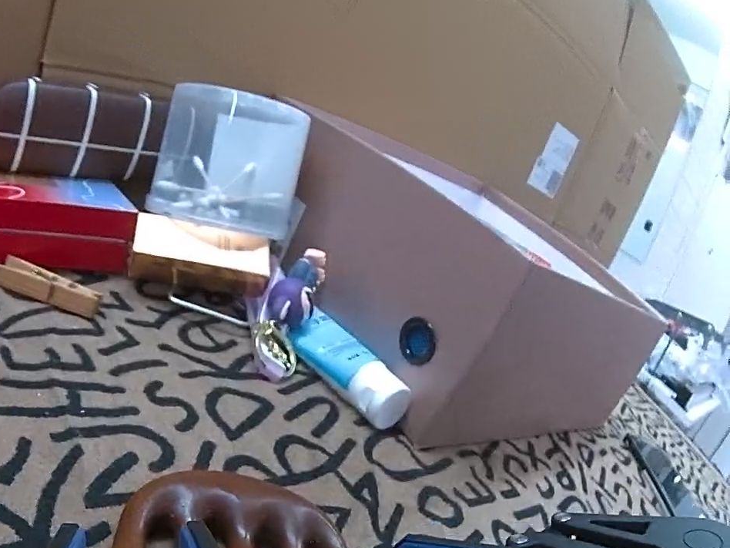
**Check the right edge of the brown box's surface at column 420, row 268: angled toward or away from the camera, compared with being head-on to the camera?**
toward the camera

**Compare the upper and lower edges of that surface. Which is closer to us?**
the lower edge

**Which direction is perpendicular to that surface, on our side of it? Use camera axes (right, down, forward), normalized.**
[-0.70, -0.12, -0.70]

